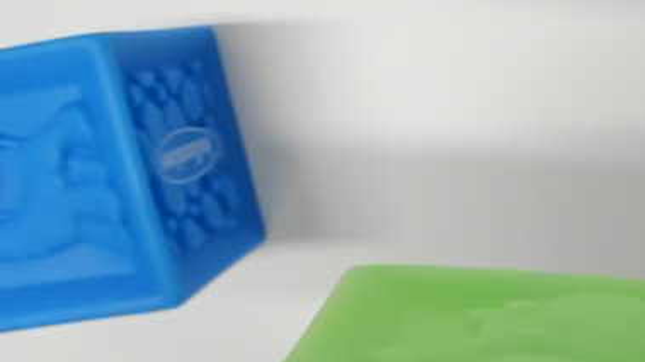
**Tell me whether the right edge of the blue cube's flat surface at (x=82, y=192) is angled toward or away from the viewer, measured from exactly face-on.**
toward

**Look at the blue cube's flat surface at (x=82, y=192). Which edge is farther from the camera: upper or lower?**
lower

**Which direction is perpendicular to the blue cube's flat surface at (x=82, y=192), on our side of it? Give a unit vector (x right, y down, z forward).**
(-0.31, 0.21, -0.93)

